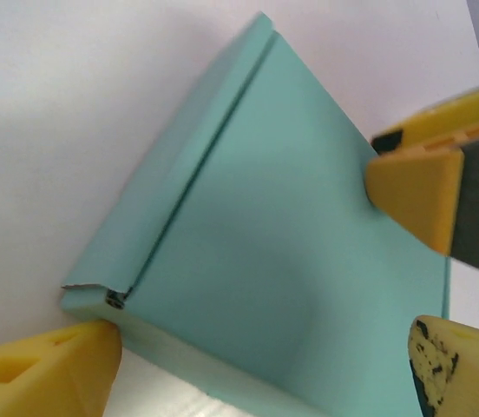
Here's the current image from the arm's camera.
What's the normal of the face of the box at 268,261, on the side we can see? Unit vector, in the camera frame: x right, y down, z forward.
(0.59, -0.17, -0.79)
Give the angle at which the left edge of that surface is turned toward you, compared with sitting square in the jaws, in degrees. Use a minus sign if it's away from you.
41
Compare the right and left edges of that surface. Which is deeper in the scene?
right
